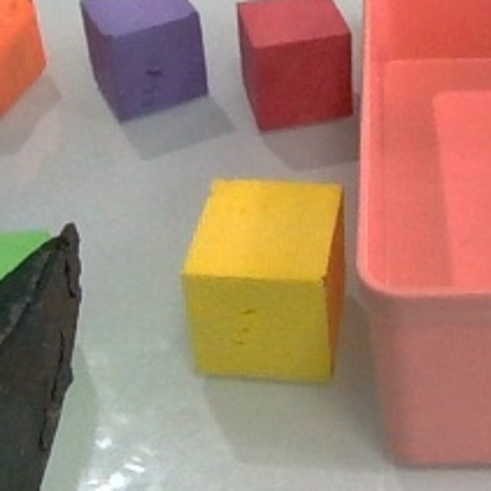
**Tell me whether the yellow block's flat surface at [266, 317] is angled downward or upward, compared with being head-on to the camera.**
Down.

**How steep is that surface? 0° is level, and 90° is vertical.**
89°.

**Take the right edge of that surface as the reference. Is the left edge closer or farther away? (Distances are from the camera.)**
Farther away.

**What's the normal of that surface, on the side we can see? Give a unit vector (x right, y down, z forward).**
(-0.22, 0.69, -0.69)

